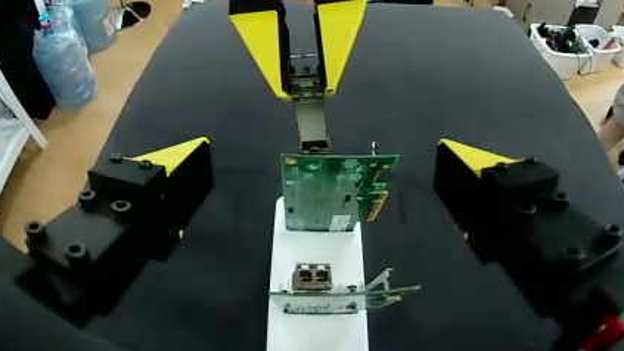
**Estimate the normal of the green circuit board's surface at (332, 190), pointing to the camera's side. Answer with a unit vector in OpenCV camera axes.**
[-0.03, 0.87, -0.50]

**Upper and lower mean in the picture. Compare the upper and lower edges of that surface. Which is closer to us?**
the upper edge

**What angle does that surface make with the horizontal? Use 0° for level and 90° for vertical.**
89°

